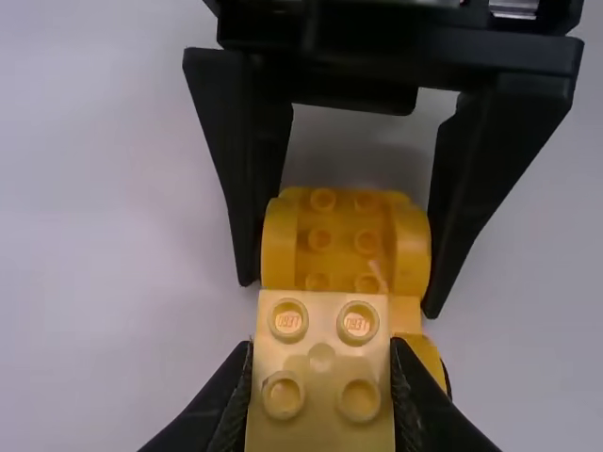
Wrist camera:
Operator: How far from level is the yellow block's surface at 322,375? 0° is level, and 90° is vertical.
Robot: 5°
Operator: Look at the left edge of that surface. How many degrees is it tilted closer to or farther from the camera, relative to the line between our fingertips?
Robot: Farther by 1°
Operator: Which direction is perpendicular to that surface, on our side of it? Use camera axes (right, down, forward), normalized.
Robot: x=-0.04, y=-0.38, z=-0.93
